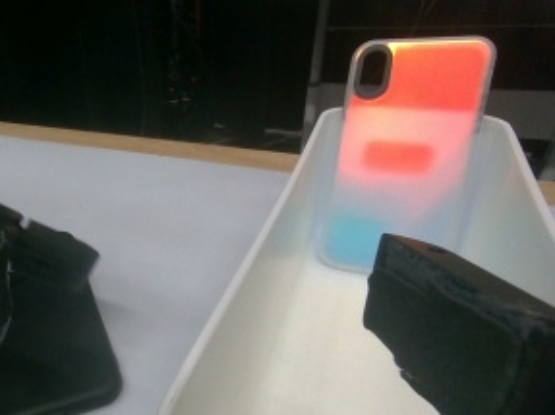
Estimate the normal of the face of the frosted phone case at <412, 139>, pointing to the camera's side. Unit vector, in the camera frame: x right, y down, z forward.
x=-0.09, y=0.21, z=-0.97
